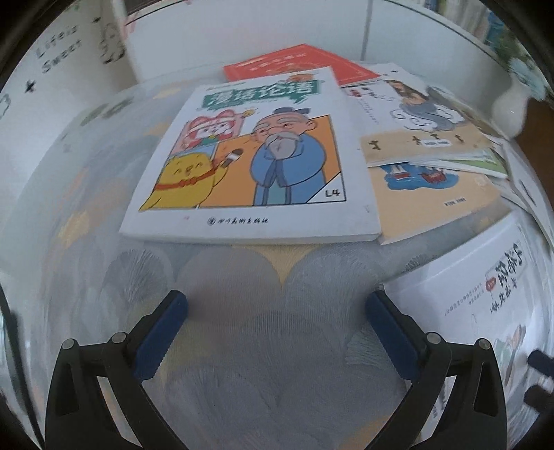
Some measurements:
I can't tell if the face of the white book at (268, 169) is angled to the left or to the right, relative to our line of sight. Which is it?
to the left
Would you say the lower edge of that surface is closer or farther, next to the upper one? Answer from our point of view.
closer
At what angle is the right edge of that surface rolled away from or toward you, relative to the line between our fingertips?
toward me by 9°
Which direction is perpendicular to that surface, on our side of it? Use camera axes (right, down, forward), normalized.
x=-0.12, y=-0.46, z=-0.88
